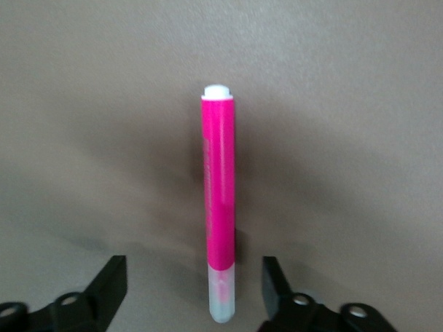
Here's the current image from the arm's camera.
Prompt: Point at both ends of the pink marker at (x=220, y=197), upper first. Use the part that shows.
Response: (x=216, y=84) and (x=223, y=322)

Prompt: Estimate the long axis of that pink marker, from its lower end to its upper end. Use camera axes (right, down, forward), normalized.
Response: x=-0.02, y=-0.94, z=-0.35

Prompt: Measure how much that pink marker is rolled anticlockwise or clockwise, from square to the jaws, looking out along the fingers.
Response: anticlockwise by 1 degree

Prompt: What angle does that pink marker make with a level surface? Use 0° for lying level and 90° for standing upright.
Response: 4 degrees

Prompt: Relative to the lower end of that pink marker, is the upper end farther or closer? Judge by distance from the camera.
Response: closer

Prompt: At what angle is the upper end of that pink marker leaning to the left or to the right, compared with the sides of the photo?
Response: left by 2 degrees

